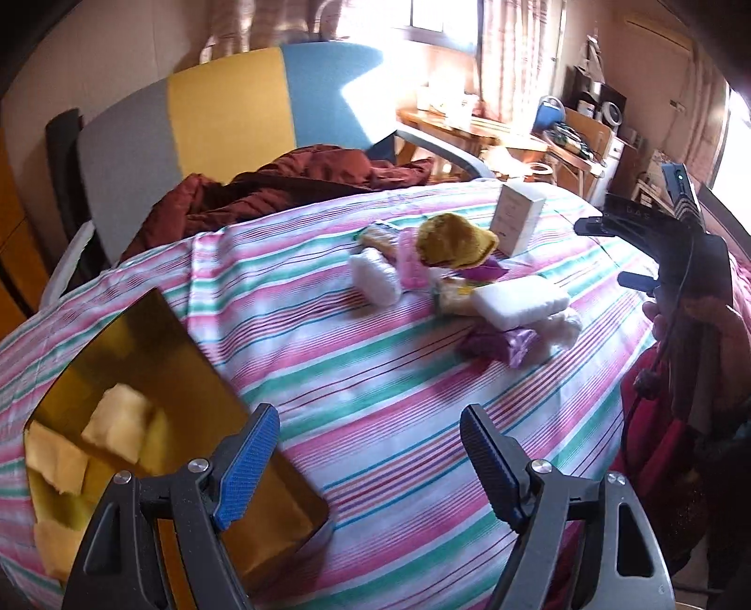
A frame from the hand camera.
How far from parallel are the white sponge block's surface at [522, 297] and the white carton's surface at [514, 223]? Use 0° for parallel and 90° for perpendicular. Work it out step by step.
Normal (right, down, forward): x=-0.08, y=-0.81, z=-0.58
Other normal: x=-0.81, y=0.40, z=-0.43
Result: 89 degrees
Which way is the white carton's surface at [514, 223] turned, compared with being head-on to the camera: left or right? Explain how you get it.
Normal (right, down, forward): x=-0.81, y=0.40, z=-0.43
Result: left
